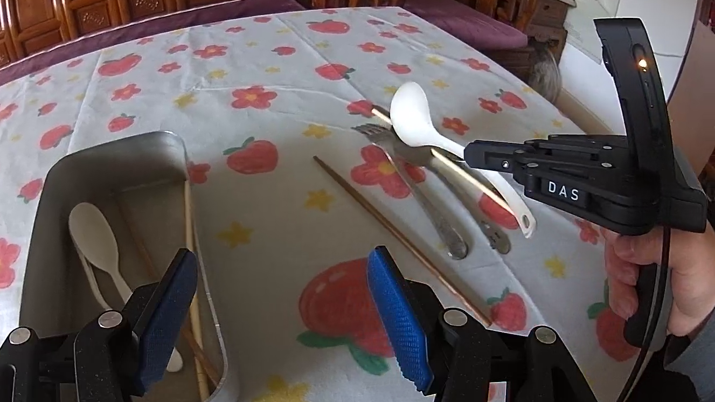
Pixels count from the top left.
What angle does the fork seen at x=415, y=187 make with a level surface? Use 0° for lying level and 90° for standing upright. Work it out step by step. Ends: upper x=363, y=119; lower x=463, y=258
Axis, lower to upper (right, down, forward): x=-0.41, y=-0.71, z=0.57
Up: x=0.14, y=-0.66, z=-0.74
Result: 1°
